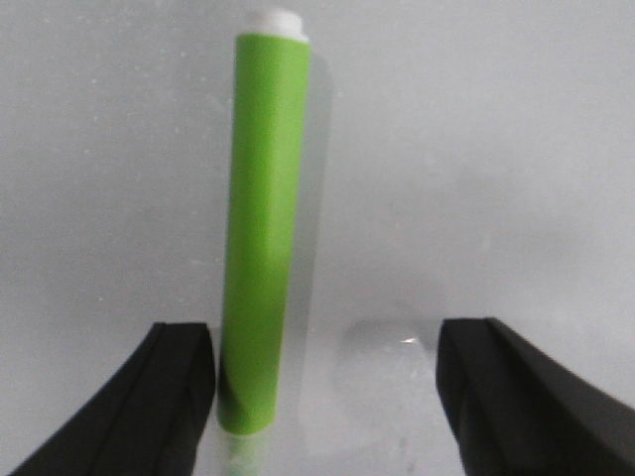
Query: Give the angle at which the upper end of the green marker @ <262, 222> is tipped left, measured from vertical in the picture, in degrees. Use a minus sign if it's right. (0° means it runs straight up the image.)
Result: -4
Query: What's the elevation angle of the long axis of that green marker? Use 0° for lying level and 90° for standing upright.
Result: 1 deg
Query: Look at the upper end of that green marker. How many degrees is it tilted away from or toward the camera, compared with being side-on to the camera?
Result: 18 deg toward
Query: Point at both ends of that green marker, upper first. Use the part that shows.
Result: <277, 9> and <245, 435>
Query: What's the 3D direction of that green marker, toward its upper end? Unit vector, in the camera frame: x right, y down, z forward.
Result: [0.10, -0.96, -0.27]
